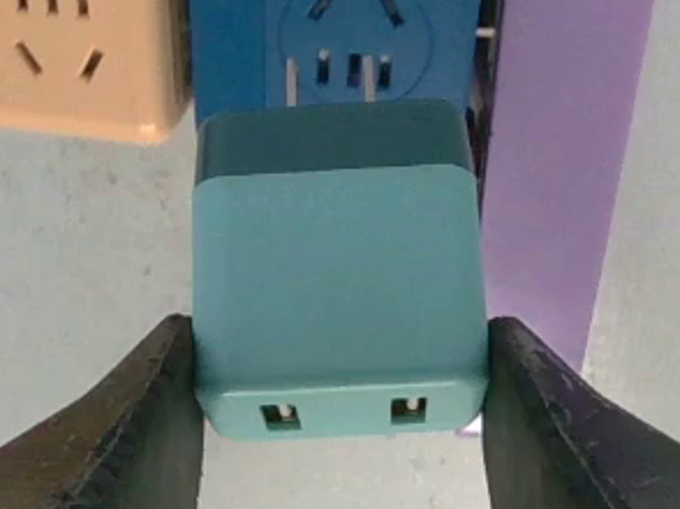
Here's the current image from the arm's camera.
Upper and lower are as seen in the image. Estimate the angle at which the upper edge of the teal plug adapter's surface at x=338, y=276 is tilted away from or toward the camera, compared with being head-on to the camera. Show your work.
Normal (right, down, forward): x=0.00, y=-0.28, z=-0.96
Result: 15 degrees away

